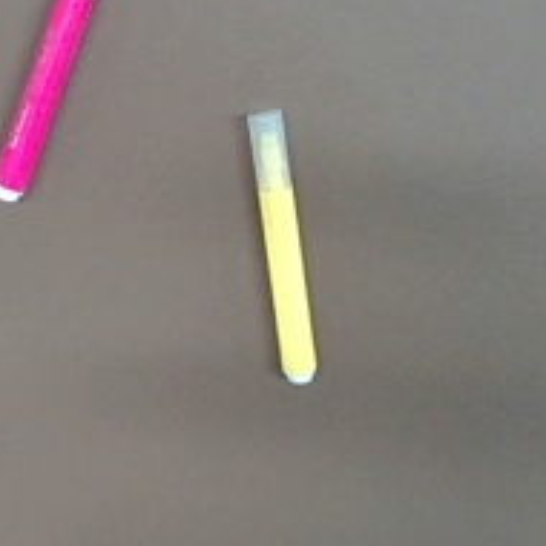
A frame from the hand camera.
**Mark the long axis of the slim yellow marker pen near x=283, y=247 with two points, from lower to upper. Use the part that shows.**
x=301, y=384 and x=264, y=110

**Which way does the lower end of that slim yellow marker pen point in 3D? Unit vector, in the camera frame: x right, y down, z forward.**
x=0.13, y=0.94, z=0.33

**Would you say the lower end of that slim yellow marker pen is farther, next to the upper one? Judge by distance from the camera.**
yes

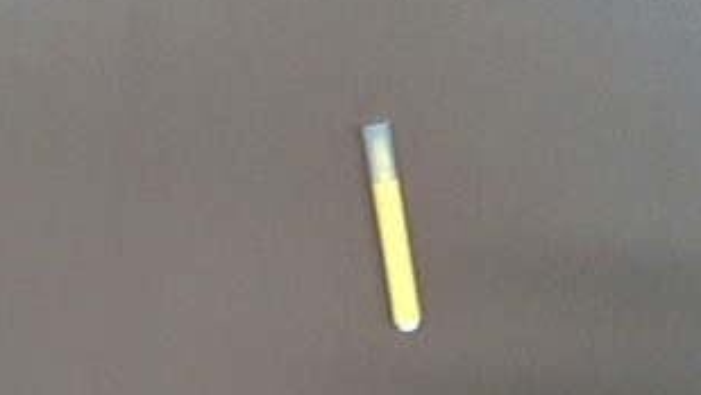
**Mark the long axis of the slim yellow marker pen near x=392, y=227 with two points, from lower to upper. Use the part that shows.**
x=408, y=330 and x=375, y=123

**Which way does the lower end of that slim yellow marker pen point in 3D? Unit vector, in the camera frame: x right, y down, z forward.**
x=0.17, y=0.97, z=0.19

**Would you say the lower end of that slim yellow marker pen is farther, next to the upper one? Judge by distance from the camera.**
yes

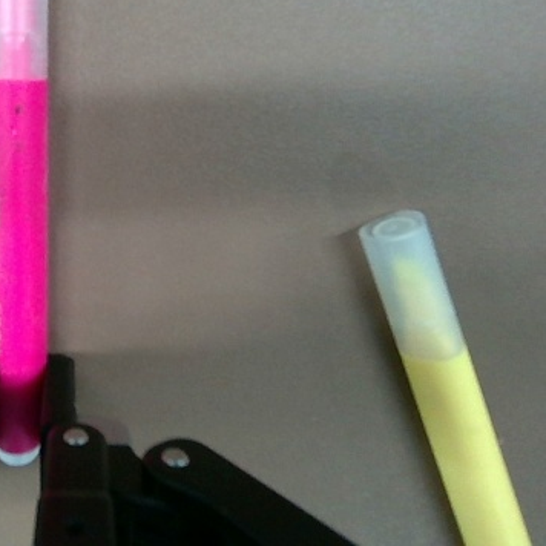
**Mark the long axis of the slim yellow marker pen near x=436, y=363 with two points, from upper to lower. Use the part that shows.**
x=386, y=214 and x=502, y=545

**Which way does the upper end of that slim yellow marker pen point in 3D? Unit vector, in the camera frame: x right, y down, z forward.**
x=-0.30, y=-0.88, z=-0.37

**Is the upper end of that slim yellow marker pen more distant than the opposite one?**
no

